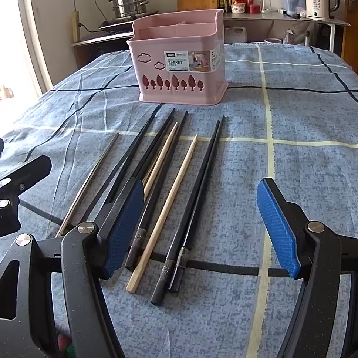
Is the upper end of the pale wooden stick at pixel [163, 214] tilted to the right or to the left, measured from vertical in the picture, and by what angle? Right by 23°
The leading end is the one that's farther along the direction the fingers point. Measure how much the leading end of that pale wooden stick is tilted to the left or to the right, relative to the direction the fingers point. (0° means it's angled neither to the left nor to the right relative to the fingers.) Right by 16°
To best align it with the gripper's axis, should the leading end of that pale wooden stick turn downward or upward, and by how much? Turn it down by 21°
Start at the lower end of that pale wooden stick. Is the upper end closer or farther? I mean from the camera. Farther
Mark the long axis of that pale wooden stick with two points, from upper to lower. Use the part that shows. [197, 135] and [130, 292]
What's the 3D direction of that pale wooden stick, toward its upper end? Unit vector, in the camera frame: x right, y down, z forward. (0.31, -0.73, 0.61)
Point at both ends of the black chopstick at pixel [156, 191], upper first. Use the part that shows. [186, 111] and [128, 270]
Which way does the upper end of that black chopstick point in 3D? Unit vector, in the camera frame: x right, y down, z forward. (0.22, -0.73, 0.65)
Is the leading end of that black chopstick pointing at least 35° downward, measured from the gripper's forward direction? No
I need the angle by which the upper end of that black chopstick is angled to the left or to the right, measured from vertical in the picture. Right by 20°
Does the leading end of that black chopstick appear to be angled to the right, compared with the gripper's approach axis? Yes
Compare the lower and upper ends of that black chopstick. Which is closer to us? Lower
